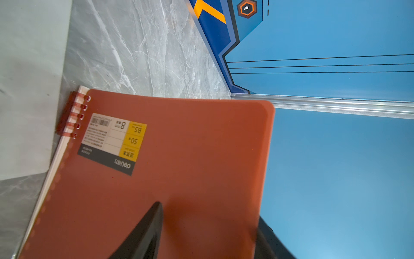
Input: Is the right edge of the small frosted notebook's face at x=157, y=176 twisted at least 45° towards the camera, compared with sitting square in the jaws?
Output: No
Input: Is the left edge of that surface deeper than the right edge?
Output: Yes
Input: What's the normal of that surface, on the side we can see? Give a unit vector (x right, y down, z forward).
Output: x=-0.33, y=-0.24, z=-0.91
